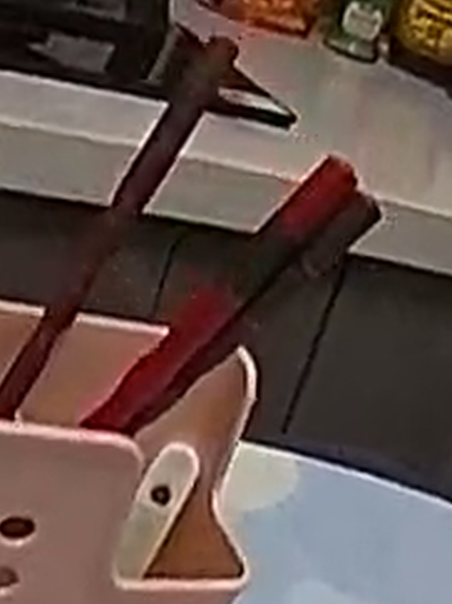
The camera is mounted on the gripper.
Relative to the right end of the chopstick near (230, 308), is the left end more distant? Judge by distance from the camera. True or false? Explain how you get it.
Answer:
Ends: left (96, 437); right (362, 179)
Axis, right to left (right, down, forward): (-0.71, 0.68, 0.18)
Result: true
